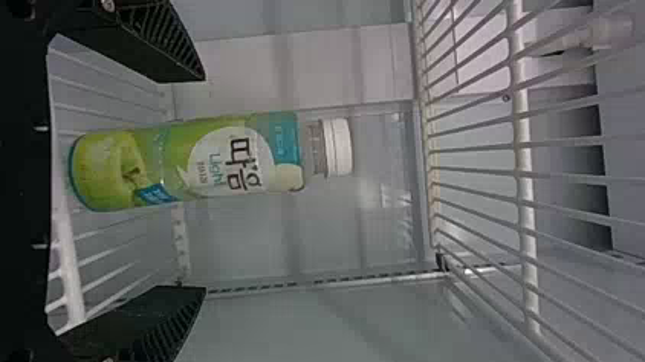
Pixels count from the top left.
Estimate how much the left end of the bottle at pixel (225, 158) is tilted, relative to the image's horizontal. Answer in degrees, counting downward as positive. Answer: 7
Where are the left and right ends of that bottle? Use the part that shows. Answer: (69, 176) and (351, 143)
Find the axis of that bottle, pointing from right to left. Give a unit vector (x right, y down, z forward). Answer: (-0.99, 0.12, -0.03)
